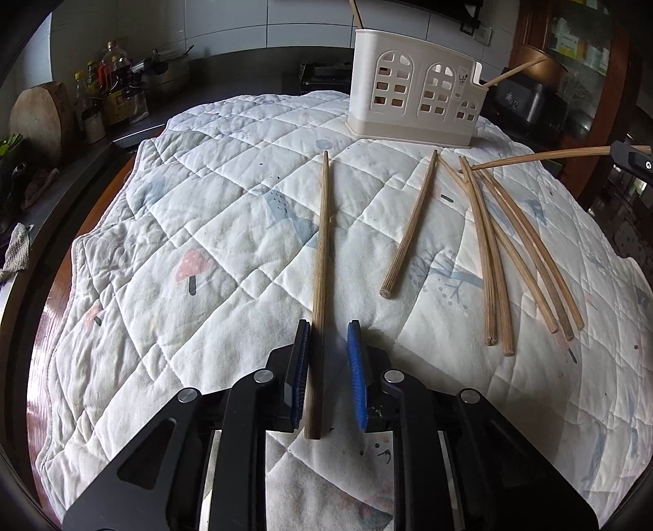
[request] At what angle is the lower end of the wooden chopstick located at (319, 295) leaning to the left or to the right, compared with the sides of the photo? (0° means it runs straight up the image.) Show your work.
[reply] Ends: lower (312, 439); upper (328, 151)
Result: Left by 3 deg.
